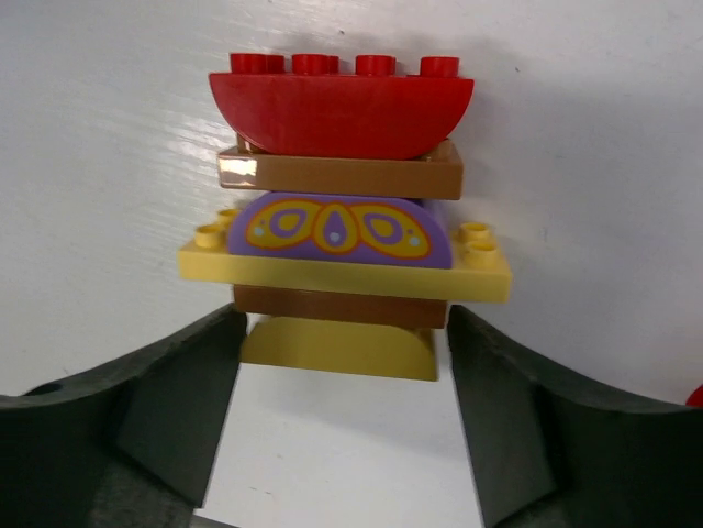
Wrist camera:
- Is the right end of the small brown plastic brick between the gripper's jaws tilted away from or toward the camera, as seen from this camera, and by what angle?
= 7° toward
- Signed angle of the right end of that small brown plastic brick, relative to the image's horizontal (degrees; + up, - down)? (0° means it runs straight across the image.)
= -5
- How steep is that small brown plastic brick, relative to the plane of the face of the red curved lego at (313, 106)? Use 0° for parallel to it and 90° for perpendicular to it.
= 2°
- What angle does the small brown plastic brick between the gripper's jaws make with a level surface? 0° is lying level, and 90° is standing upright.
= 2°
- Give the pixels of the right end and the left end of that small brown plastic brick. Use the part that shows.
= (446, 316) and (233, 298)
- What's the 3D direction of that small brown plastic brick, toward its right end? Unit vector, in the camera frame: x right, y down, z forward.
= x=0.99, y=0.07, z=-0.09
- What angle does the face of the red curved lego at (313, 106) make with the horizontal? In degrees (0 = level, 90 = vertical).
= 2°
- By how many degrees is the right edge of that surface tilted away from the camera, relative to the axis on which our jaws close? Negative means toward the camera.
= -7
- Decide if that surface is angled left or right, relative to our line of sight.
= left
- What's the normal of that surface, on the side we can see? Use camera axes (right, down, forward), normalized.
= x=-0.16, y=0.45, z=-0.88
